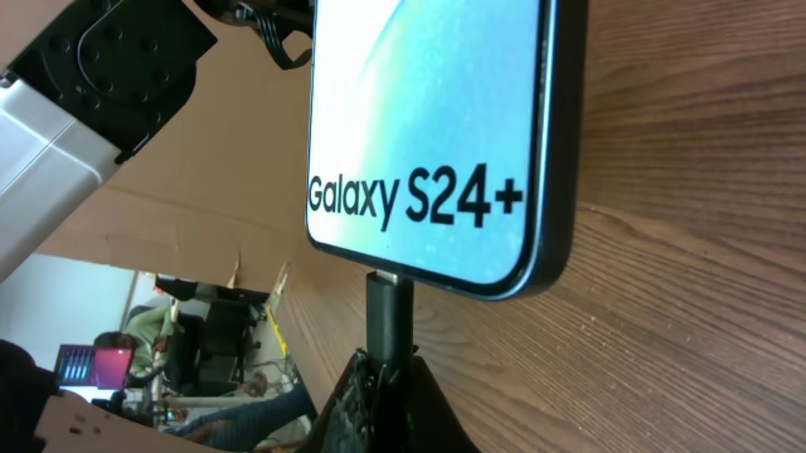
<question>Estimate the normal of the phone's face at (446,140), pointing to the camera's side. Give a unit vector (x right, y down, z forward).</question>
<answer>x=-0.77, y=-0.03, z=-0.64</answer>
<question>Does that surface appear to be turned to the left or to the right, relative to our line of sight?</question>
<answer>To the left</answer>
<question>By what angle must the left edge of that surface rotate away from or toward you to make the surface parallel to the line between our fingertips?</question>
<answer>Turn it 50 deg toward me</answer>
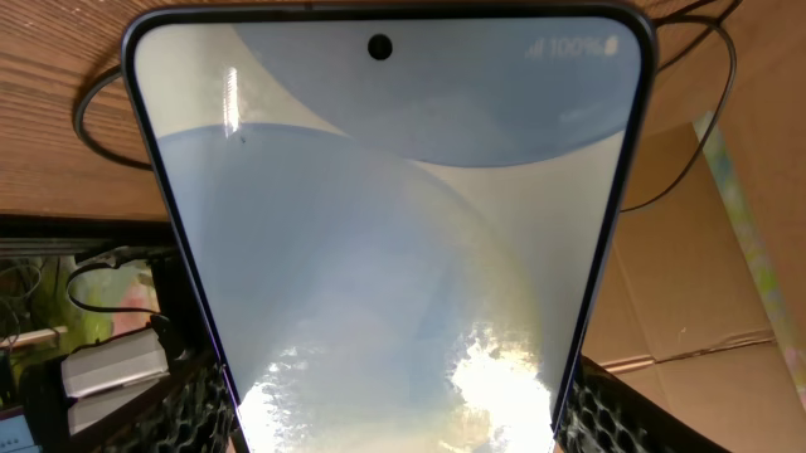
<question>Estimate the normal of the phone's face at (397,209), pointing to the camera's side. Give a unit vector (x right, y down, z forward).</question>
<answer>x=-0.02, y=0.46, z=-0.89</answer>
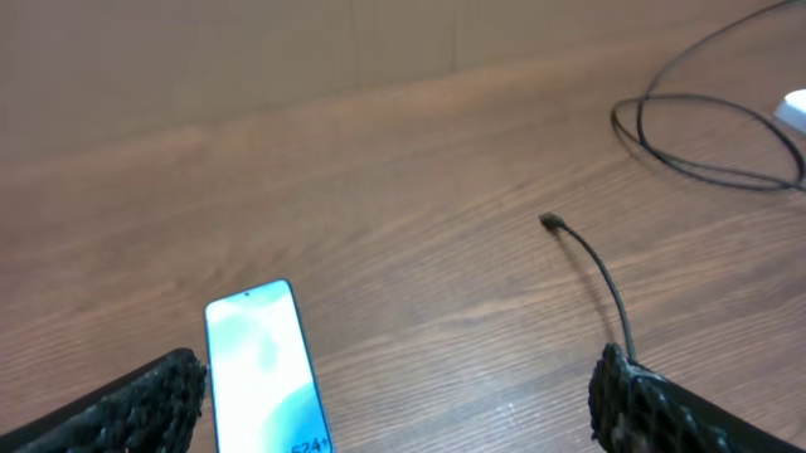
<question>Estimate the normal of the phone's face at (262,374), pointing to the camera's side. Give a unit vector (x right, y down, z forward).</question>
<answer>x=-0.05, y=-0.65, z=-0.76</answer>
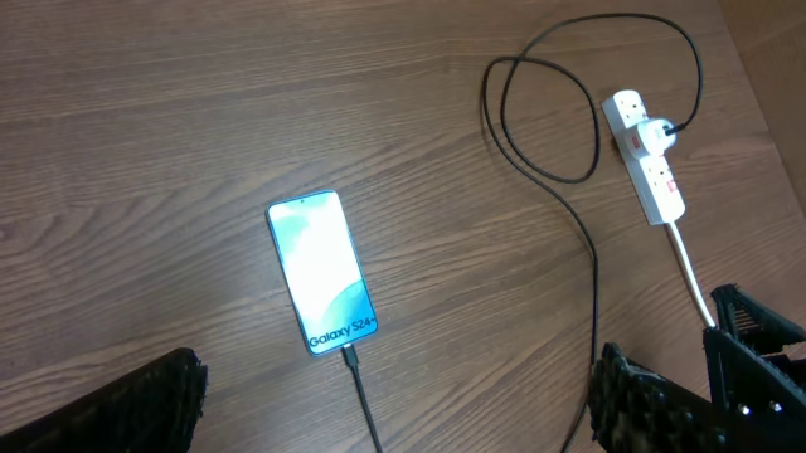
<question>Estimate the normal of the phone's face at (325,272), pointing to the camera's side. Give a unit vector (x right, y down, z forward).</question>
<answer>x=0.33, y=-0.17, z=-0.93</answer>
